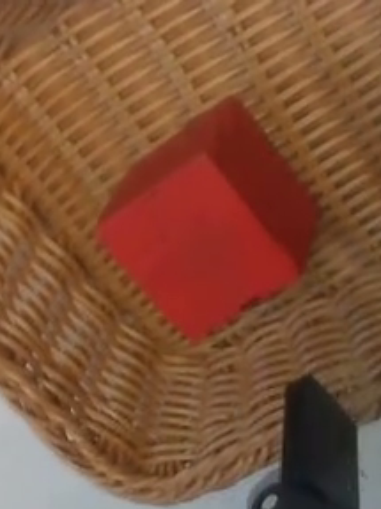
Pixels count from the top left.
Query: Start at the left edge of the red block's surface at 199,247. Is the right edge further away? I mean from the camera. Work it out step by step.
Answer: Normal (right, down, forward): x=-0.23, y=0.47, z=-0.85
Result: no
